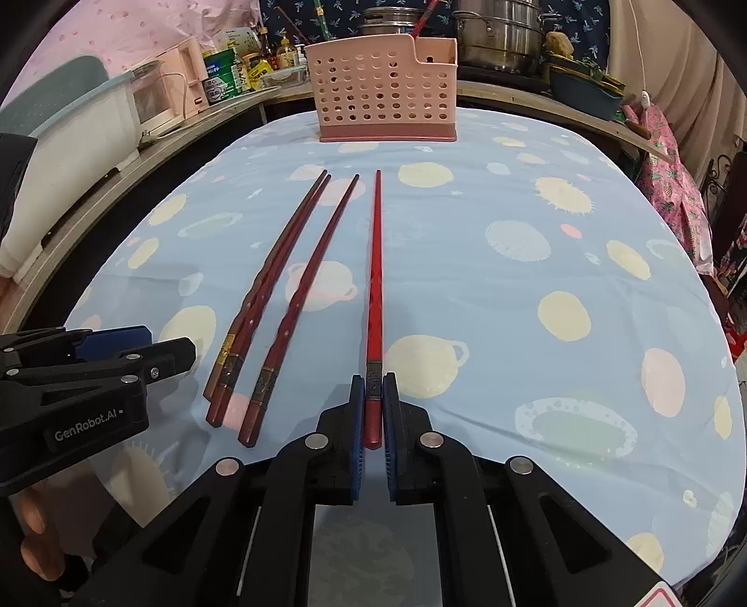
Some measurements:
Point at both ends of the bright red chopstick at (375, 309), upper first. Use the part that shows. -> (377, 170) and (372, 449)
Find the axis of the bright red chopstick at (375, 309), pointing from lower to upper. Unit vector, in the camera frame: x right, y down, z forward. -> x=0.02, y=-0.75, z=0.66
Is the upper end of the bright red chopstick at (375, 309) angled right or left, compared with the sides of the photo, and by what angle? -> Right by 1°
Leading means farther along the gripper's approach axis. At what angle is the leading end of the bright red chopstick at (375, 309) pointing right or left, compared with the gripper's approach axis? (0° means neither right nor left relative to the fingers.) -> Right by 1°
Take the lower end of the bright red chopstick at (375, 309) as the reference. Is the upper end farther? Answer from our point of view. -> Yes
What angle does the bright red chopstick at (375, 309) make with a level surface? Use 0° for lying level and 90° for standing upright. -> 2°
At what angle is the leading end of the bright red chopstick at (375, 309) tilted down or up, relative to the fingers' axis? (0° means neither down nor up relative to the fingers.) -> Up by 36°
